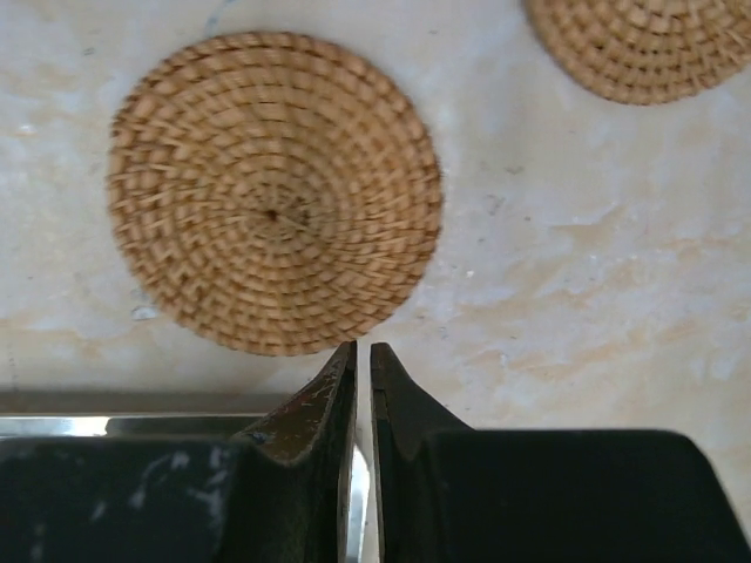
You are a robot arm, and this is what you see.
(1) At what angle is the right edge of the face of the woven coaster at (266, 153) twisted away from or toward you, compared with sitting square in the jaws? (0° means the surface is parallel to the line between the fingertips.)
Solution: 5° away
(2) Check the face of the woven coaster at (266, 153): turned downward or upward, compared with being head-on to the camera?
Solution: down
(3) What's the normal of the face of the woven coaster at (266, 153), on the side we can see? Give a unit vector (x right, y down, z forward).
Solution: [0.10, 0.40, -0.91]
